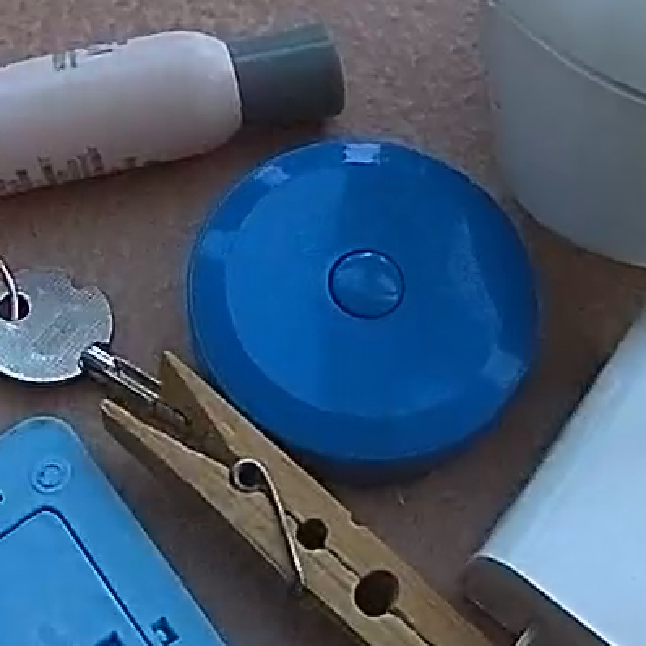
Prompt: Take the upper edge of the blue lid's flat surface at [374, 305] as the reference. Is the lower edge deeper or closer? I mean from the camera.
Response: Closer.

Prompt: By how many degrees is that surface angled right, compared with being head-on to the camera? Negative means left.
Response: 7

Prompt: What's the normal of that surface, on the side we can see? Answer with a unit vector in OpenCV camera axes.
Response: x=0.07, y=-0.40, z=-0.91

